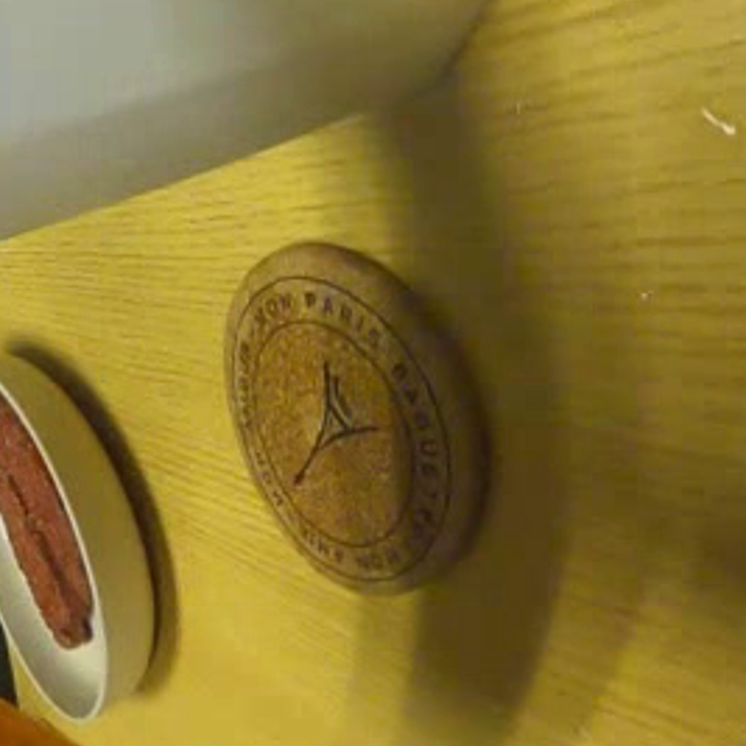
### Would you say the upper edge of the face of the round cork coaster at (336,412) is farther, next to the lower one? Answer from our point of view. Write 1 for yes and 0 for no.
0

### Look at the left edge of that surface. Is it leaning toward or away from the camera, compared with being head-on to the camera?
away

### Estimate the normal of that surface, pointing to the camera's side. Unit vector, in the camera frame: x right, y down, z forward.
[-0.70, 0.30, -0.65]

